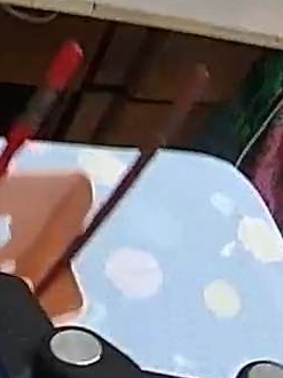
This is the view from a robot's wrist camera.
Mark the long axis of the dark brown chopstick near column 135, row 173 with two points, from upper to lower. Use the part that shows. column 208, row 70 and column 55, row 271
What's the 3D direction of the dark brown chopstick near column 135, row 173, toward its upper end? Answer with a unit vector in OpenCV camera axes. x=0.63, y=-0.77, z=-0.05
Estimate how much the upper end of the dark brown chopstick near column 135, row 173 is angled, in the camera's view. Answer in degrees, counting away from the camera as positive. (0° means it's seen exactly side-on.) -3
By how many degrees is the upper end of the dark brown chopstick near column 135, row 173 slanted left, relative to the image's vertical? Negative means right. -37
